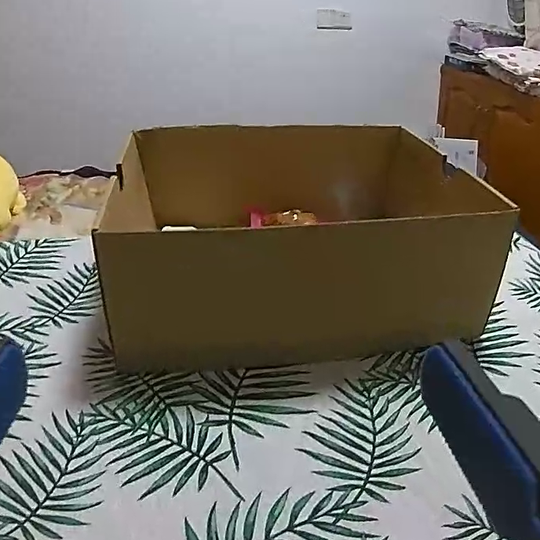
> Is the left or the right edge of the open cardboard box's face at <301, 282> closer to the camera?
the left edge
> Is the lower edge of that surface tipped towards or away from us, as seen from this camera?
away from us
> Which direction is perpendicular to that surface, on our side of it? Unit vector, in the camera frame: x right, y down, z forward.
[0.16, 0.56, -0.81]
